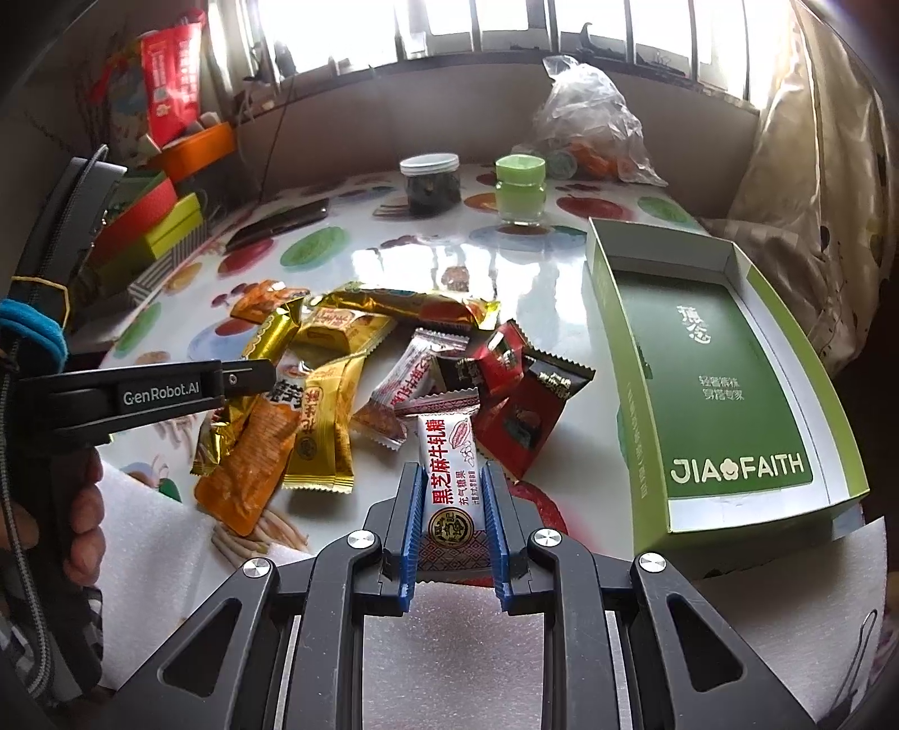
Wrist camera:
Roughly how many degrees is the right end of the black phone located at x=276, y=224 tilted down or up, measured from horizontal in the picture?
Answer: 19 deg up
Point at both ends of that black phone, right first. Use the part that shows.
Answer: x=331, y=207 and x=223, y=244
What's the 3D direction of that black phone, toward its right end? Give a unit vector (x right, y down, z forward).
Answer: x=0.98, y=-0.20, z=0.06
